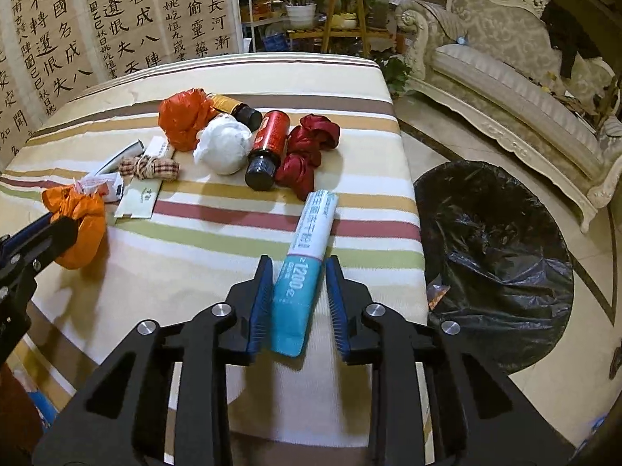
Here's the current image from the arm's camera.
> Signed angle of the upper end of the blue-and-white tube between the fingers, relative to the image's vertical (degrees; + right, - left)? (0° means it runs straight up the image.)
15
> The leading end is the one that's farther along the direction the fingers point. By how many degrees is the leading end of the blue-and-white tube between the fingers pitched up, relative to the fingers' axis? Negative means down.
40
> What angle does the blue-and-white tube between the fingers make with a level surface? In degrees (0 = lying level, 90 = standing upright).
3°
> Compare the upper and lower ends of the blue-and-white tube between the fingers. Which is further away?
upper
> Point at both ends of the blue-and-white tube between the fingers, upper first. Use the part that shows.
(323, 189) and (279, 353)
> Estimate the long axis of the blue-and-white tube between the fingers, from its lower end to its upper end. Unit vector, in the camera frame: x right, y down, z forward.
(0.22, -0.86, 0.47)
